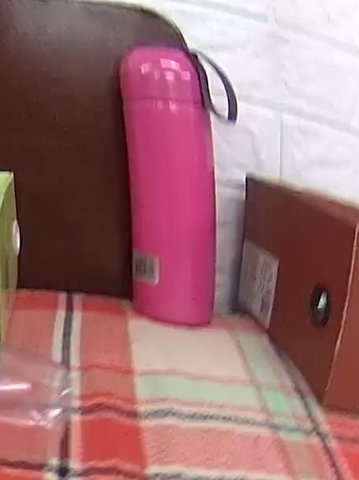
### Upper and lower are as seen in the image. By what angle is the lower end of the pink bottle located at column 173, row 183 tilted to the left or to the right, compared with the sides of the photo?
2° to the right

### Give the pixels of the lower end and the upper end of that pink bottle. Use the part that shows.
column 171, row 323 and column 159, row 46

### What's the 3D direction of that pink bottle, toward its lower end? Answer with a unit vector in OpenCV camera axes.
(-0.07, 0.99, 0.12)

